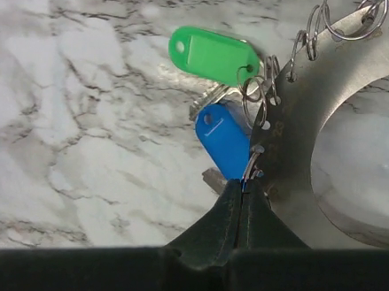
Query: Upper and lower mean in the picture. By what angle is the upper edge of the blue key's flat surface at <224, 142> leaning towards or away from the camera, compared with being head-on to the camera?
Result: 0°
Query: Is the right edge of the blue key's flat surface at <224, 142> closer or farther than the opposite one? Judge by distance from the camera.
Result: closer
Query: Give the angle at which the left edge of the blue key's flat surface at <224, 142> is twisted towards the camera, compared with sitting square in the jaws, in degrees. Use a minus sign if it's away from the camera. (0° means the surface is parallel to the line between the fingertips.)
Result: -17
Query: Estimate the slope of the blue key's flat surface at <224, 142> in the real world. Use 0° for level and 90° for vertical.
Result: 22°
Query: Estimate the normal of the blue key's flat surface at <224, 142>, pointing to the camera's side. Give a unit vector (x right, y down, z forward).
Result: (-0.46, 0.01, -0.89)
